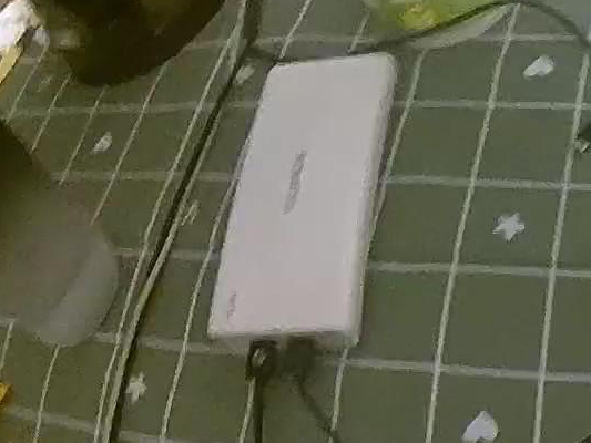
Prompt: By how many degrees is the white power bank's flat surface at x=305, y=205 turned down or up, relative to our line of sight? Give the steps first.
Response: Normal (right, down, forward): x=-0.38, y=-0.51, z=-0.77
Result: 34° up

